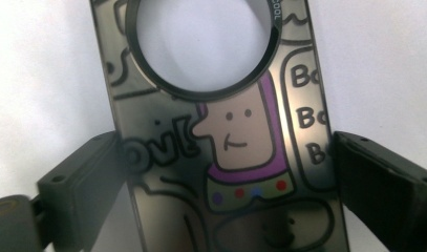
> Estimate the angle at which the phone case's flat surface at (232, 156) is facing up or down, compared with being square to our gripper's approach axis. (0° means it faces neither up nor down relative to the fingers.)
Up by 13°.
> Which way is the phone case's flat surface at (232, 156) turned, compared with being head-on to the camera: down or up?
Down.
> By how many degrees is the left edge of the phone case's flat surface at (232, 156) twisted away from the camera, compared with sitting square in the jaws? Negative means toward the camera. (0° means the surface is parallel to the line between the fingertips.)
2
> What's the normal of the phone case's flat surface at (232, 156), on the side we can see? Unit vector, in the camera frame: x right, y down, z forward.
x=0.00, y=0.09, z=-1.00
